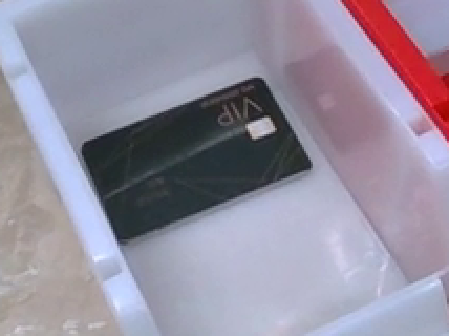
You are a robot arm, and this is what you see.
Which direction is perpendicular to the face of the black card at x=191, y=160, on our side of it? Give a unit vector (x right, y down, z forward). (-0.07, -0.51, -0.86)
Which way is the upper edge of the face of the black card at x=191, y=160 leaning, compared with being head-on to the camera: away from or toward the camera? away from the camera
